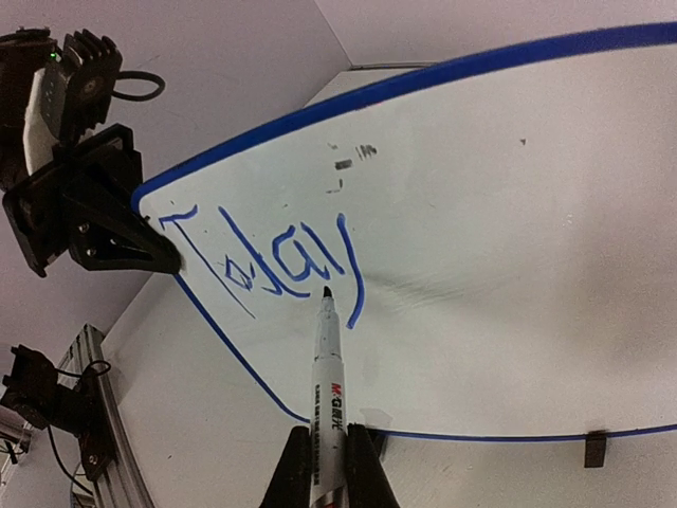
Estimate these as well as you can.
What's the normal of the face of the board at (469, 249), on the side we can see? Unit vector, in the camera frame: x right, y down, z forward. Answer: x=-0.33, y=0.61, z=-0.72
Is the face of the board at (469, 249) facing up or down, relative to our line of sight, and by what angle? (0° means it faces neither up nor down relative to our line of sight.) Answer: 37 degrees down.
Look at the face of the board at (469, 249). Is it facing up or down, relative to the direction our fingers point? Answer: Down.
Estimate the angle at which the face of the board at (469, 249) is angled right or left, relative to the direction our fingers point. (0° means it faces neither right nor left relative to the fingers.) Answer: 21 degrees left.
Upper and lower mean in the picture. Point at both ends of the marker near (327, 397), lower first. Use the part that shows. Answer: (326, 507) and (329, 287)
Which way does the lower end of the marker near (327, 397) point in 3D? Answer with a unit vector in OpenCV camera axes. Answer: x=0.01, y=0.52, z=-0.86
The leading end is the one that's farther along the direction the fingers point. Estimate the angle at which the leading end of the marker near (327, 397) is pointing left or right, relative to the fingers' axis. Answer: 1 degree right.
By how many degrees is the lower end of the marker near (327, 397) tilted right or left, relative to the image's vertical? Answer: 1 degree left.
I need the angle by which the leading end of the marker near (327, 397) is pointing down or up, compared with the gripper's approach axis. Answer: 5 degrees up.
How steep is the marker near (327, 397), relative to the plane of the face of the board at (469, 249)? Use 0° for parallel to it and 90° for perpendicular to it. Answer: 68 degrees.
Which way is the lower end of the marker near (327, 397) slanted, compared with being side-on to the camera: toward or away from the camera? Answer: Toward.
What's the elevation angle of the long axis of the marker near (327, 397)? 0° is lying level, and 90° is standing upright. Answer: 17 degrees.
